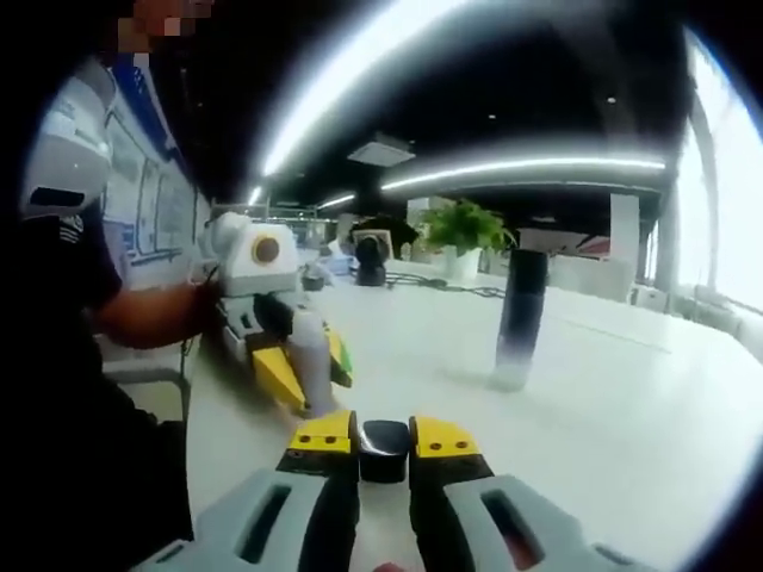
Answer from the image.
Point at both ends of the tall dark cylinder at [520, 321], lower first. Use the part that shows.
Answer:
[504, 389] and [530, 251]
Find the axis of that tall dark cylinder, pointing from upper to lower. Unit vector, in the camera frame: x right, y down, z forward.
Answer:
[-0.06, 0.98, 0.17]
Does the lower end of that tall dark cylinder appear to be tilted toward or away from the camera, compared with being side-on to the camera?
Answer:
away
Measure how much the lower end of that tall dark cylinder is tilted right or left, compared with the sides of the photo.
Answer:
11° left
